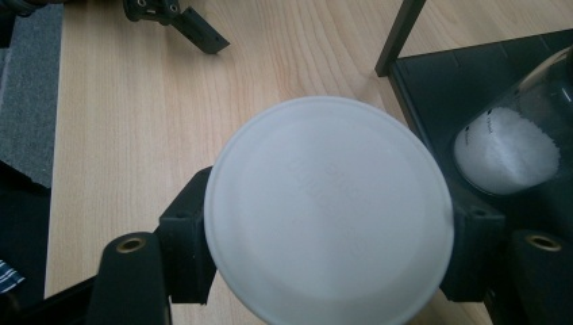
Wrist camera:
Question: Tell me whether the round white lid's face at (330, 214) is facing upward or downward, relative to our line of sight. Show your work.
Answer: Normal (right, down, forward): x=0.03, y=-0.36, z=-0.93
Result: up

